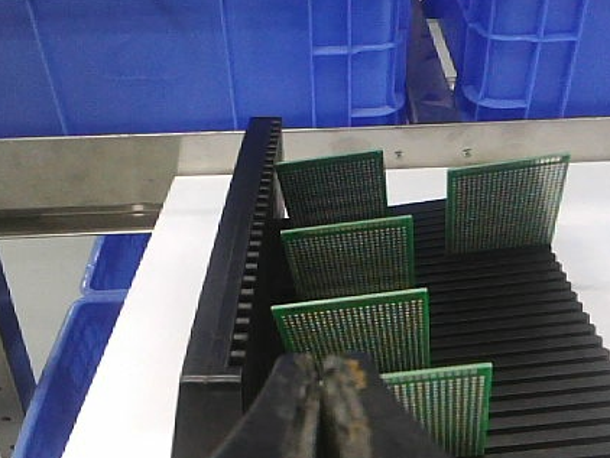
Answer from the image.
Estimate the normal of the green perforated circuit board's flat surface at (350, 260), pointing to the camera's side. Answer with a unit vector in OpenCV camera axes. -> [0.04, 0.76, -0.65]
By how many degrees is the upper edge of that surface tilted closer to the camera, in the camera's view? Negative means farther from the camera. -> 53
